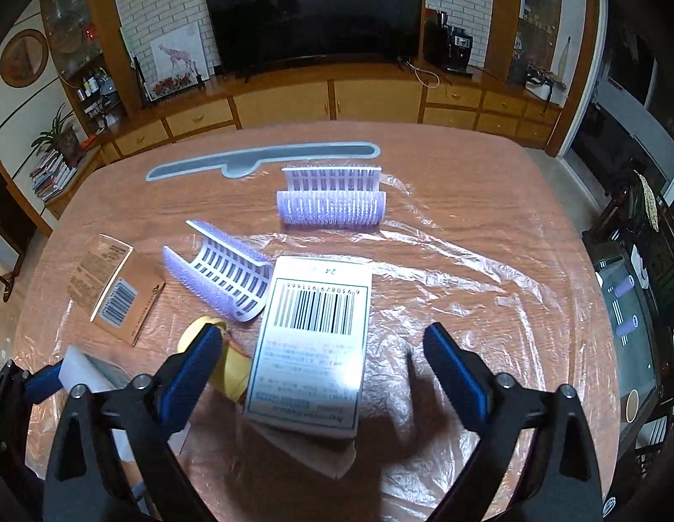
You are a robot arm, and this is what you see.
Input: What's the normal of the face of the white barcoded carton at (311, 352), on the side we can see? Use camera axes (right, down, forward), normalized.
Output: [-0.03, -0.52, -0.85]
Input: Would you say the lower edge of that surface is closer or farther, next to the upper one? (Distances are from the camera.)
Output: closer
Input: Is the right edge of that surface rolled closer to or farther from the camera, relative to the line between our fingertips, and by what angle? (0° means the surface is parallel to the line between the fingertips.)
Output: closer by 4 deg
